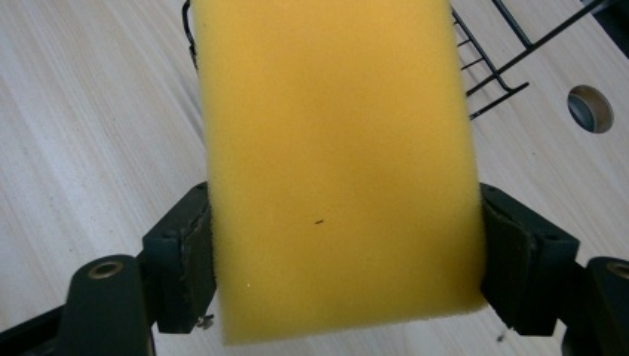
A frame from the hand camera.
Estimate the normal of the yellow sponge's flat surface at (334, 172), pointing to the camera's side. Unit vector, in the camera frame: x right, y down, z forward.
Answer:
(0.04, -0.05, -1.00)
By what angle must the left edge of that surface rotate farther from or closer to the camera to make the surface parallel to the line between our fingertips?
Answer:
Turn it farther from the camera by 2 deg.
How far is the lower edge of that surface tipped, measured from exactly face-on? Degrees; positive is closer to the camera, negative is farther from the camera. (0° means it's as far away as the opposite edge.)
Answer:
4
